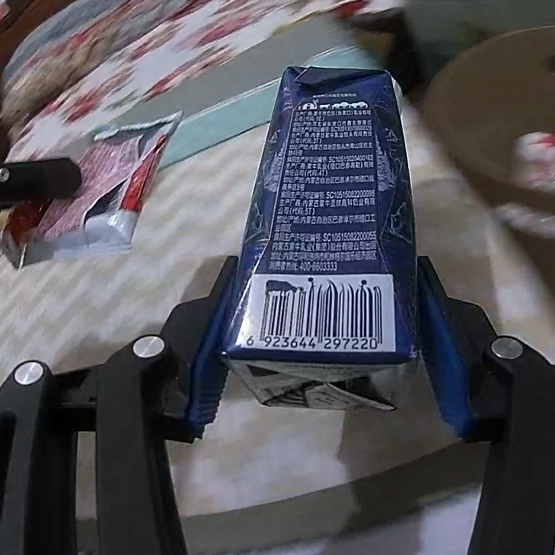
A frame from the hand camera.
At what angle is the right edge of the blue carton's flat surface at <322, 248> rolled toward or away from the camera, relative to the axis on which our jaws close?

Toward by 4°.

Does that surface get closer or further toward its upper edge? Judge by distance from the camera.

Further.

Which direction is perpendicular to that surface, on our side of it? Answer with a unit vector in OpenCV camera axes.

(-0.16, -0.48, -0.86)

